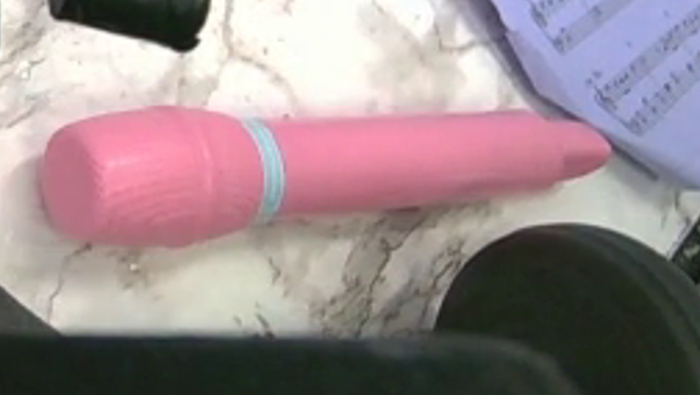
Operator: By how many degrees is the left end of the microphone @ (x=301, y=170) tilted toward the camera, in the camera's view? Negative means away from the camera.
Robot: 48
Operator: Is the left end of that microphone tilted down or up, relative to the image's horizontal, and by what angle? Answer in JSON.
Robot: {"direction": "down", "degrees": 4}
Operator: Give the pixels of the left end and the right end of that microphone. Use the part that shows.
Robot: (x=40, y=188) and (x=610, y=148)
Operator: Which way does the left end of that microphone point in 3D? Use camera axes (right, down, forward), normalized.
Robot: (-0.67, 0.09, -0.73)
